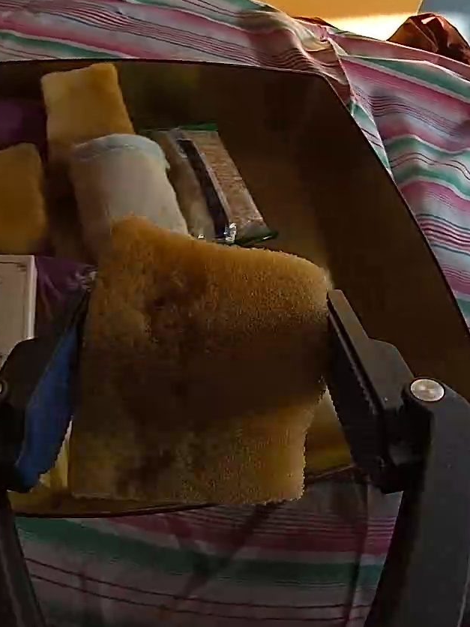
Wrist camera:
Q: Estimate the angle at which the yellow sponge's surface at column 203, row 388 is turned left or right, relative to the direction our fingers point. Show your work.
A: Normal (right, down, forward): x=0.20, y=-0.04, z=-0.98
Fingers: x=-0.07, y=-0.53, z=0.84
Result: 8° right
